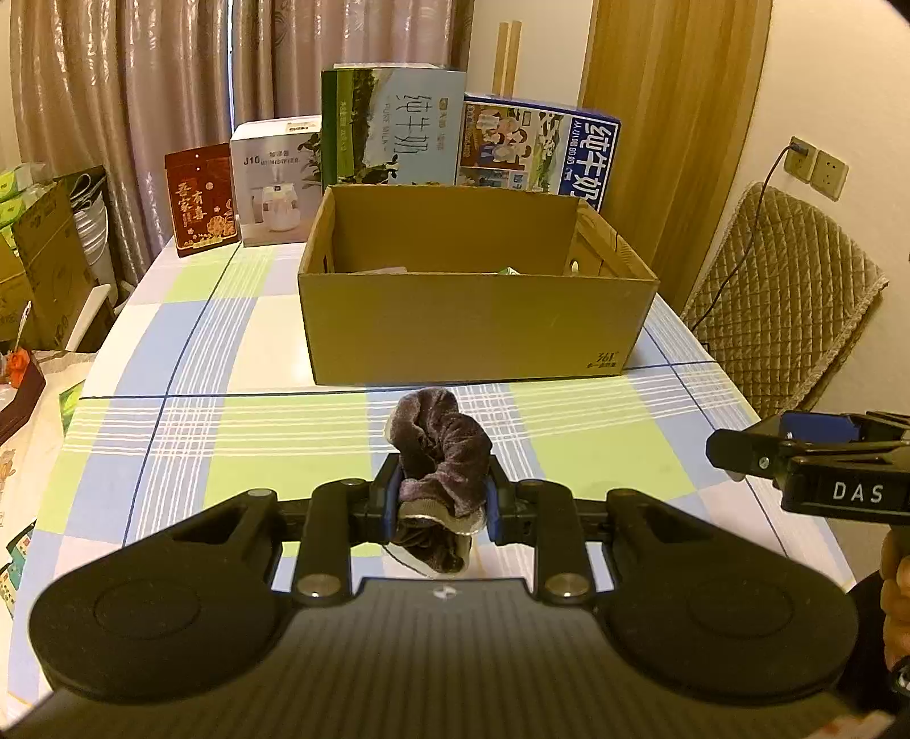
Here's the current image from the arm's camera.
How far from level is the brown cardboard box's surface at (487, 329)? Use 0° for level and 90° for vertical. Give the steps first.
Normal (right, down, forward): x=0.14, y=0.71, z=-0.69
Up: x=0.10, y=-0.73, z=-0.68
Result: 88°
